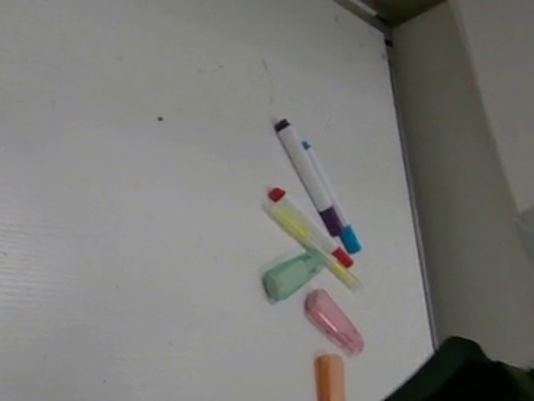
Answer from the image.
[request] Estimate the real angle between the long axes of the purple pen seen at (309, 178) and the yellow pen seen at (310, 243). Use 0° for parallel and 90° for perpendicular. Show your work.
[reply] Ends: upper (278, 117); lower (339, 237)
Axis, lower to upper (right, down, forward): [-0.48, -0.84, -0.26]
Other ends: left (263, 198); right (358, 288)
Other axis, right to left: [-0.61, -0.57, -0.55]
Result: 24 degrees.
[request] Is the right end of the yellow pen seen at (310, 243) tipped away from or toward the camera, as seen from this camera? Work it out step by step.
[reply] Ends: right (358, 288); left (263, 198)
Axis, left to right (right, down, forward): [0.61, 0.57, 0.55]
Result: Away.
